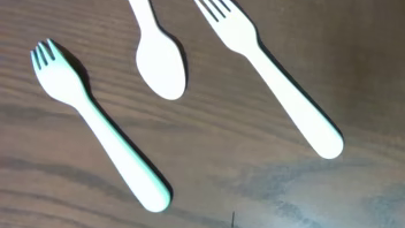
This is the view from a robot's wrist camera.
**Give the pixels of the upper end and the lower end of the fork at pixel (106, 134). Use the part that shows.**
(33, 45) and (166, 208)

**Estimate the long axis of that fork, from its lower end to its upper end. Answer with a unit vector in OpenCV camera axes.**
x=-0.57, y=-0.78, z=0.28

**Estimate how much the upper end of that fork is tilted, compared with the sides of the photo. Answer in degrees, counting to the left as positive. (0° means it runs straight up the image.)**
39

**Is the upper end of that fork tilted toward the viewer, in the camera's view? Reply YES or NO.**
NO

